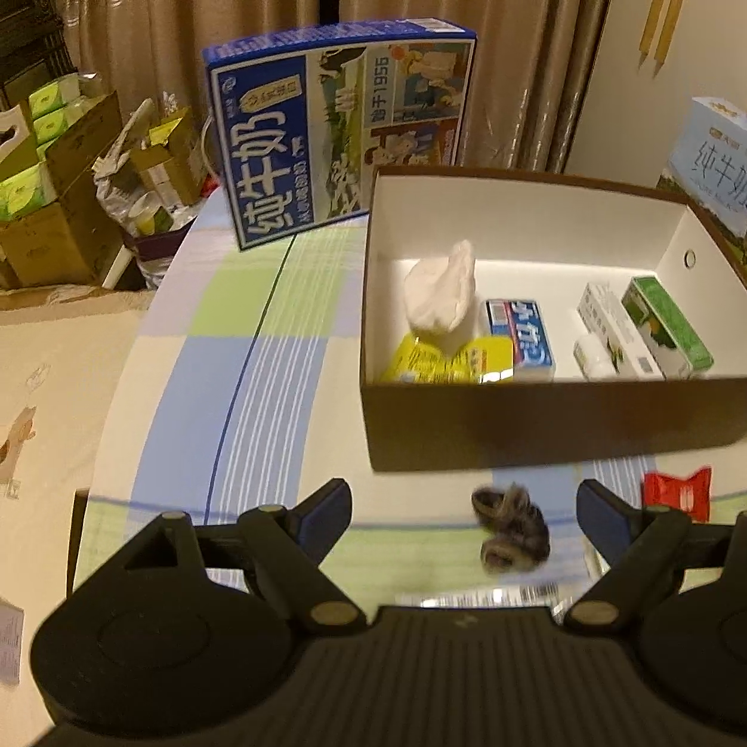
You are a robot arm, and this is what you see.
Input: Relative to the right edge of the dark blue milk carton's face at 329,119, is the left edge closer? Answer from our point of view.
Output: Yes.
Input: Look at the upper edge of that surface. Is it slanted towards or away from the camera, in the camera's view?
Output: Towards.
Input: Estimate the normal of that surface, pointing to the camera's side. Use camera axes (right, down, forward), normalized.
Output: (0.41, 0.74, -0.53)
